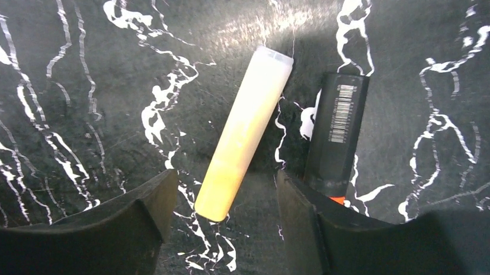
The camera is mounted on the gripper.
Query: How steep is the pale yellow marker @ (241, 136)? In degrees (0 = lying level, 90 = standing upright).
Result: 3 deg
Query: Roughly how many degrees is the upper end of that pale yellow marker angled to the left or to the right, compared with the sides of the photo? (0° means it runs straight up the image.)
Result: right by 23 deg
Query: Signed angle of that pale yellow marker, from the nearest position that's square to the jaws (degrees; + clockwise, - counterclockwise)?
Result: 24
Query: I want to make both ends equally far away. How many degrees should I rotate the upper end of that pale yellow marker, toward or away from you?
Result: turn it away from me by 20 deg
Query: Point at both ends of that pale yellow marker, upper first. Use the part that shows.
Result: (277, 52) and (206, 218)
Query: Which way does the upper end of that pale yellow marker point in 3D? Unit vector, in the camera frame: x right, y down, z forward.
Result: (0.38, -0.88, -0.30)
